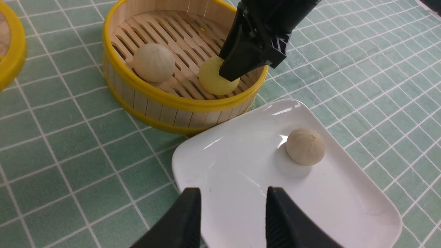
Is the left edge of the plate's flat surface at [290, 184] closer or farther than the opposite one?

closer

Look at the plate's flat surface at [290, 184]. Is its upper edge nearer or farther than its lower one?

farther

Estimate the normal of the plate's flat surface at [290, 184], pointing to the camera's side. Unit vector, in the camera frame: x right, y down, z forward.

x=0.27, y=-0.55, z=-0.79

